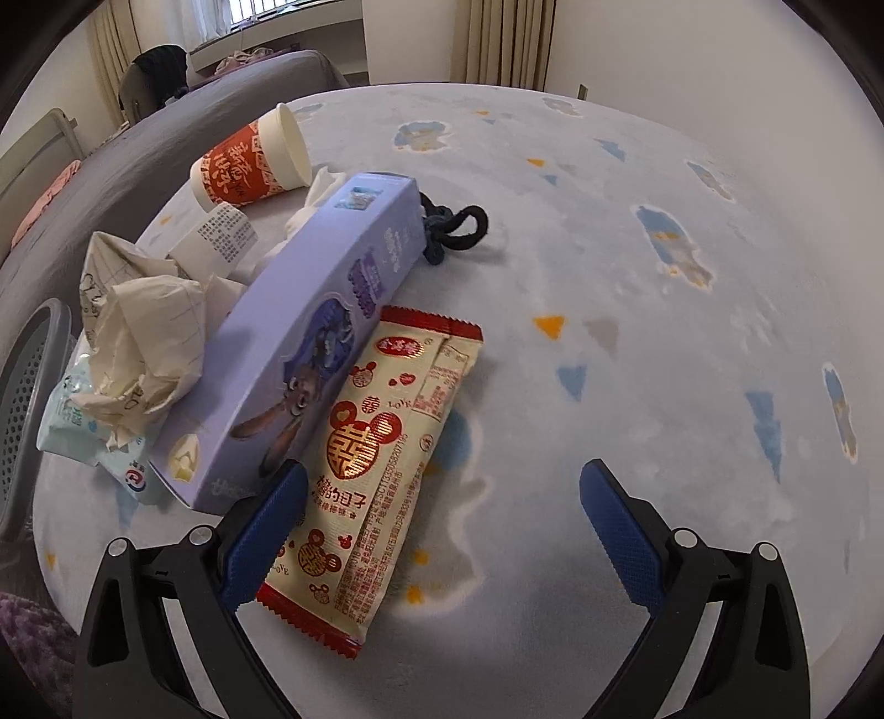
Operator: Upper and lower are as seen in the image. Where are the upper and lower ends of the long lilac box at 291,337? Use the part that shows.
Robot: 416,182 and 195,510
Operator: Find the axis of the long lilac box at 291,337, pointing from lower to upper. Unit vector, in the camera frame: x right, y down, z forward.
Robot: x=0.39, y=-0.80, z=0.45
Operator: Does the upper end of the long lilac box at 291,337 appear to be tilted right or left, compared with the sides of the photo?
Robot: Right
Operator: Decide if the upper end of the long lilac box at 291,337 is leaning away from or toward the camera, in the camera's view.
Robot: Away
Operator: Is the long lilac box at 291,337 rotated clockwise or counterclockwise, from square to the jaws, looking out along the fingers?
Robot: Clockwise
